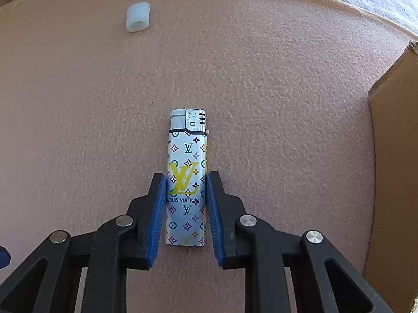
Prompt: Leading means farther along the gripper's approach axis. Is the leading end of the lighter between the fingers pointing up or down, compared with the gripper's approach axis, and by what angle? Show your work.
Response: Ends: upper column 189, row 109; lower column 183, row 246
Axis, lower to upper (right, down, forward): (0.02, -0.99, 0.16)
Fingers: (-0.10, -0.40, 0.91)
Result: Up by 58 degrees

